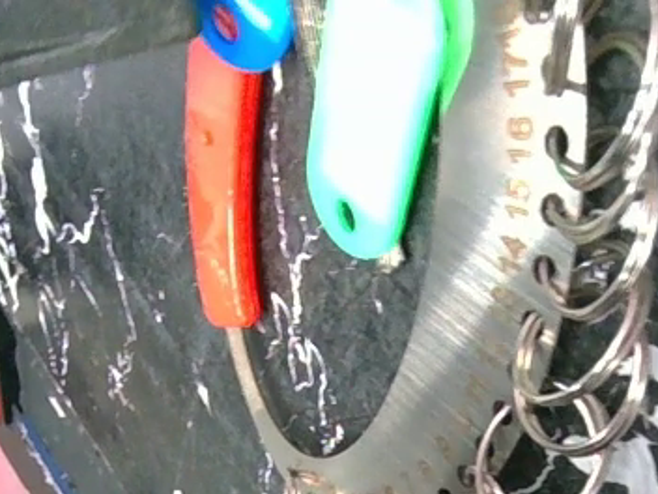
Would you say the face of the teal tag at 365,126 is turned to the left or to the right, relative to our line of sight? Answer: left
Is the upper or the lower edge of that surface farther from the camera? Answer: lower
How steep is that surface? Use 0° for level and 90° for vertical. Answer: 5°
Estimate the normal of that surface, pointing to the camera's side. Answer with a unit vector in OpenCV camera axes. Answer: [-0.77, 0.30, -0.57]
